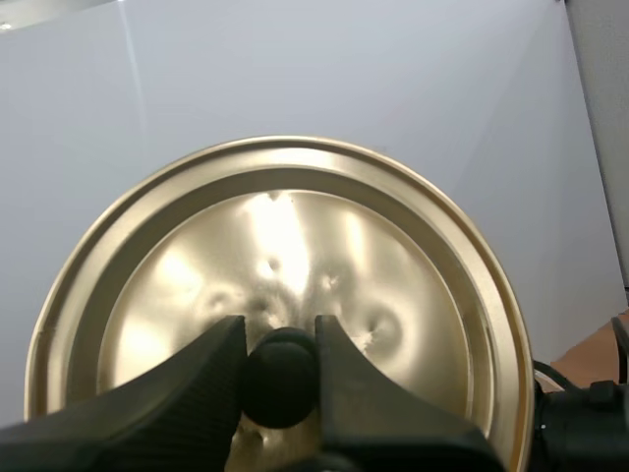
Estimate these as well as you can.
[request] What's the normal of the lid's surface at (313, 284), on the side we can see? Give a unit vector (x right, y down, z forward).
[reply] [0.00, -0.16, -0.99]
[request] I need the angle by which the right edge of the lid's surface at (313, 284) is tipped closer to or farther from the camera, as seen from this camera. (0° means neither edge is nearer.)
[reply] 0°
